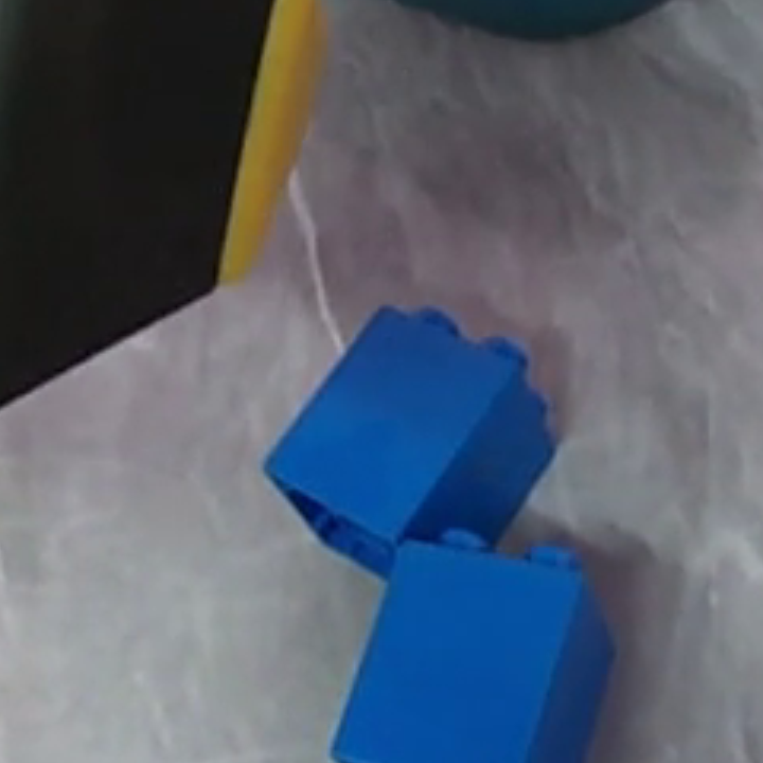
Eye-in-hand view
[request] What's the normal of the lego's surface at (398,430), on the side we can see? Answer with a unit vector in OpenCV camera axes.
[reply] [-0.32, -0.51, -0.80]
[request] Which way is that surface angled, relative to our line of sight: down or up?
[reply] Up.
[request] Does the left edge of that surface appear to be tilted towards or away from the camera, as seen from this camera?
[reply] Away.
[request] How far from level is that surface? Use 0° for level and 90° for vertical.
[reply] 1°.
